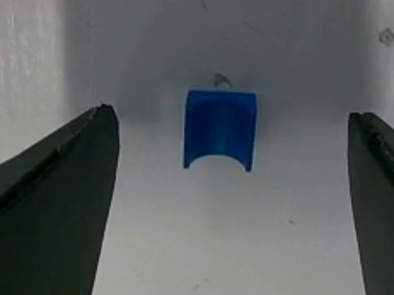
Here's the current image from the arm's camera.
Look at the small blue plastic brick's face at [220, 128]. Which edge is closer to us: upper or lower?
upper

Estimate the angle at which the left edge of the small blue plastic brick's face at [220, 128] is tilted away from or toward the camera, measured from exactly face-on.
4 degrees away

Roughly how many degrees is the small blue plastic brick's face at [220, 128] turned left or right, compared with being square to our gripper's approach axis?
1 degree left

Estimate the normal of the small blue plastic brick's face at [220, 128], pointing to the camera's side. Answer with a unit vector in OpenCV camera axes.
[-0.10, 0.39, -0.92]

